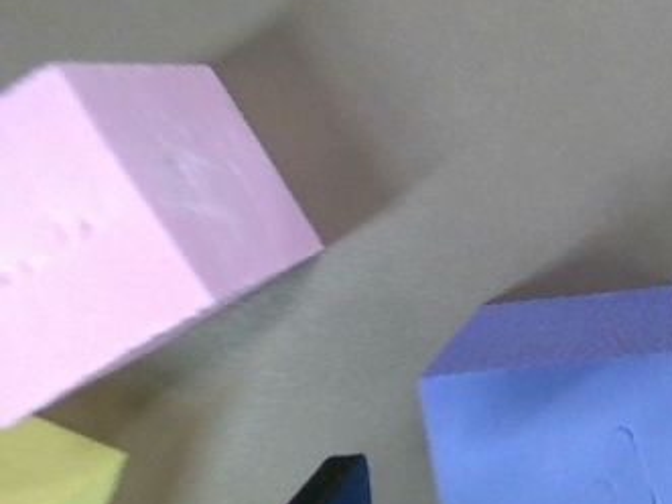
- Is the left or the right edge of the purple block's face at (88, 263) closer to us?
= the right edge
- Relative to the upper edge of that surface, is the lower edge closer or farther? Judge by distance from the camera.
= farther
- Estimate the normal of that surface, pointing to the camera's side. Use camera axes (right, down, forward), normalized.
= [-0.33, 0.20, -0.92]
